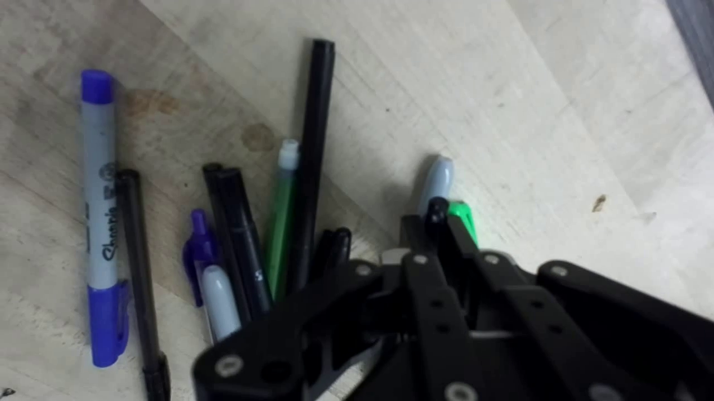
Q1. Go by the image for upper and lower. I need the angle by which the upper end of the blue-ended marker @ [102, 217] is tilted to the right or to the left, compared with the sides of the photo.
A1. to the left by 3°

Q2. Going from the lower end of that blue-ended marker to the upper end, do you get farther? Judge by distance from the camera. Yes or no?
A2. no

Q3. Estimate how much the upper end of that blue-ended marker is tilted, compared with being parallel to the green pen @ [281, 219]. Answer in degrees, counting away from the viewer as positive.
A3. -1

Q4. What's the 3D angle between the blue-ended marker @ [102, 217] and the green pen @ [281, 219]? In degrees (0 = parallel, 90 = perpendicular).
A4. 3°

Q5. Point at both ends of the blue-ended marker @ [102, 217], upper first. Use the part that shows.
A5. [93, 69] and [111, 365]

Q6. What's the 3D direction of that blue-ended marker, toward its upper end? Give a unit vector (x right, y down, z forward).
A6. (0.22, -0.87, -0.43)

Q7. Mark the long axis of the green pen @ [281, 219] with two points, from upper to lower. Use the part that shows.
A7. [289, 139] and [272, 301]

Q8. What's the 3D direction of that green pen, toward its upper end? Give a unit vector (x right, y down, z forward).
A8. (0.17, -0.88, -0.45)

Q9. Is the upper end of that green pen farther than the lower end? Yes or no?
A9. no

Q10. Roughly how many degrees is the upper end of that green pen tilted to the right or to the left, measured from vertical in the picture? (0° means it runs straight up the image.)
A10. to the right by 6°

